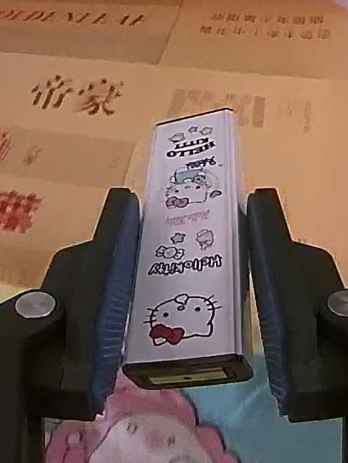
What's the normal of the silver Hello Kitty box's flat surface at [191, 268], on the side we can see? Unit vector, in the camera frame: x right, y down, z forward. x=-0.33, y=-0.63, z=-0.71
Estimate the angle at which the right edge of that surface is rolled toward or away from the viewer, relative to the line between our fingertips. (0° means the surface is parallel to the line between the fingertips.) Toward by 18°
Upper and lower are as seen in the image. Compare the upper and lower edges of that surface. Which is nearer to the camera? Lower
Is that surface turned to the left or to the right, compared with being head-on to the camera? Left
